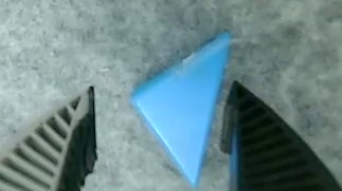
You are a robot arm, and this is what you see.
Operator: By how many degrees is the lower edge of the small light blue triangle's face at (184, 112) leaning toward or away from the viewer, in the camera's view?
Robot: 20 degrees away
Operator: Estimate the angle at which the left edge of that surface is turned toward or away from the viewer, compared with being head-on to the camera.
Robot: 1 degree toward
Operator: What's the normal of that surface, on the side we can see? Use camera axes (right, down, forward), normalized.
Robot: (-0.01, 0.31, -0.95)
